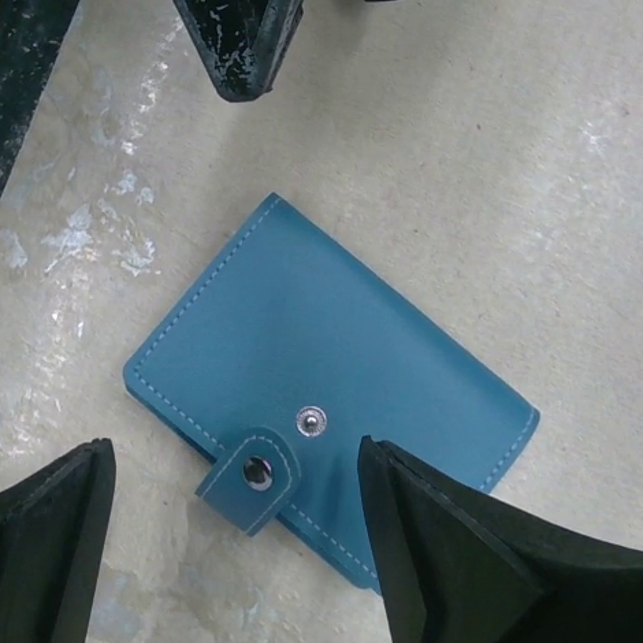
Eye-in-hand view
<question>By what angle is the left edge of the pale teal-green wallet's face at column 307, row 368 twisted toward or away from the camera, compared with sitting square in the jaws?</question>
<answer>Toward by 1 degree.</answer>
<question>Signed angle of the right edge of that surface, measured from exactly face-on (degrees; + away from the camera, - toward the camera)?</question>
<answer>7</answer>
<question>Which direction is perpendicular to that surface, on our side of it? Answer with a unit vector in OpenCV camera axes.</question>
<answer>x=0.15, y=-0.09, z=-0.98</answer>
